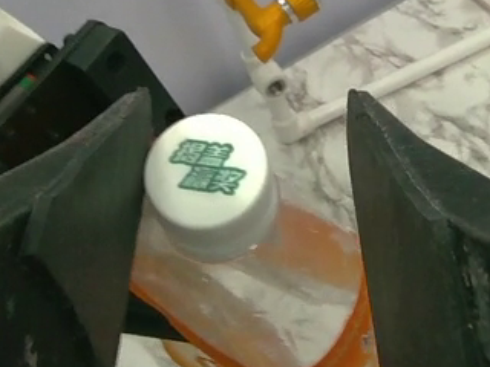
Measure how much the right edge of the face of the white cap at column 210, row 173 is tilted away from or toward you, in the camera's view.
10 degrees toward
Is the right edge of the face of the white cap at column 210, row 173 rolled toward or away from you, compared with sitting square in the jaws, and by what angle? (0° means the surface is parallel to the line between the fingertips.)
3 degrees toward
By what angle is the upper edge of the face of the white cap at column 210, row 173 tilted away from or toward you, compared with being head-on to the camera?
21 degrees away
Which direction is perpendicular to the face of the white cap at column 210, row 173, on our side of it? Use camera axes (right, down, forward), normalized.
[-0.11, -0.33, -0.94]
